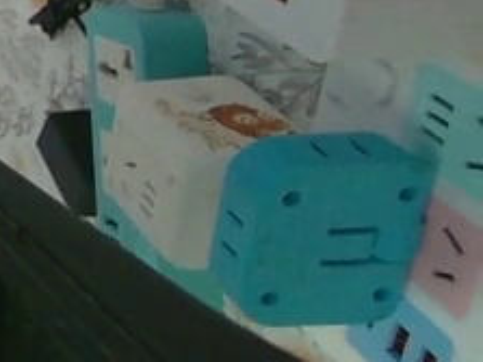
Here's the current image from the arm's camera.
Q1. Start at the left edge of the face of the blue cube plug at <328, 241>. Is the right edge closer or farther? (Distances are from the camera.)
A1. Farther

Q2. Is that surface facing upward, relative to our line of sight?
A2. No

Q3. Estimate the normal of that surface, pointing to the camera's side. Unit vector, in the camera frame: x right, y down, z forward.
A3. [0.51, 0.56, -0.65]

